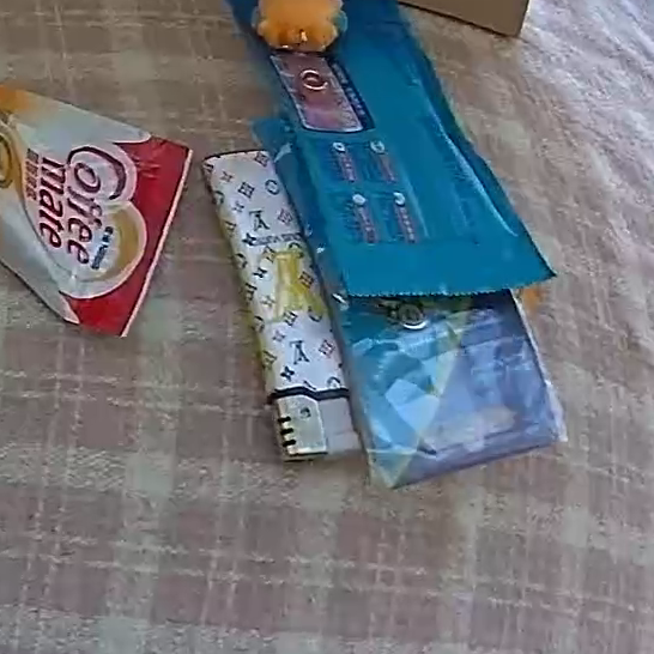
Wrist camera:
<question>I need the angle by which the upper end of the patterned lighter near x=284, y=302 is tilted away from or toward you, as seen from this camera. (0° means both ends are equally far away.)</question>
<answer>18° away from me</answer>
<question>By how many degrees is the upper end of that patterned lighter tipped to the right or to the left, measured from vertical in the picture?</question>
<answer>16° to the left</answer>
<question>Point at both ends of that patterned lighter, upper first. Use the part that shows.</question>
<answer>x=231, y=149 and x=319, y=459</answer>
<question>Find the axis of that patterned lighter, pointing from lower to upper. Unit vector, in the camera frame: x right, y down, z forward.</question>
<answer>(-0.26, -0.93, 0.26)</answer>
